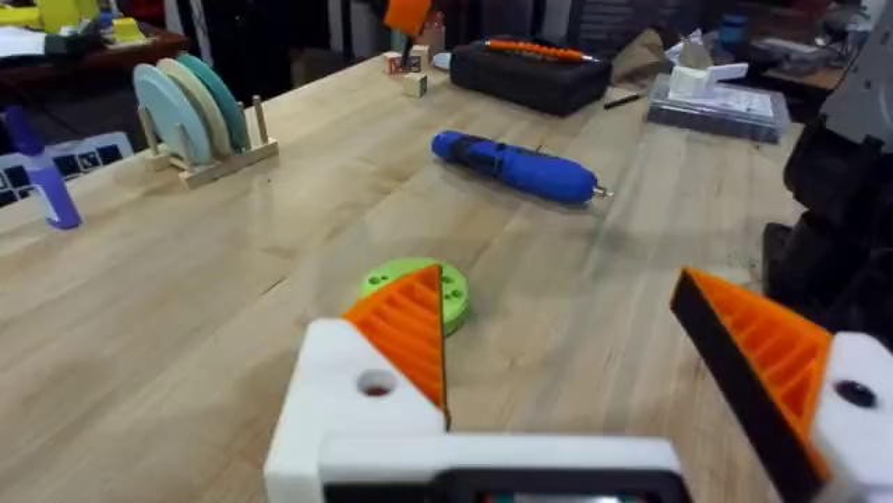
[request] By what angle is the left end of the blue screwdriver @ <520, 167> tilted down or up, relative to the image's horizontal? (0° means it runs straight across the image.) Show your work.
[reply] Ends: left <433, 138>; right <610, 197>
Result: 18° up.
